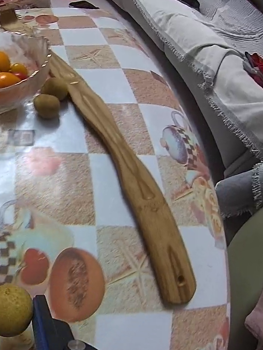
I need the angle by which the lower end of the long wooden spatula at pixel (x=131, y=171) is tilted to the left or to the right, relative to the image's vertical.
28 degrees right.
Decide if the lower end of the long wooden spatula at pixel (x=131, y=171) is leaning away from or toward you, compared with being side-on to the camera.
Toward.
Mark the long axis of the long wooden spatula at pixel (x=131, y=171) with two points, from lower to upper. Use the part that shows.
(x=182, y=304) and (x=48, y=55)
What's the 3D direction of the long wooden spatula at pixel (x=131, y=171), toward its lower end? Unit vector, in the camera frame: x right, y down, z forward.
[0.44, 0.83, -0.34]
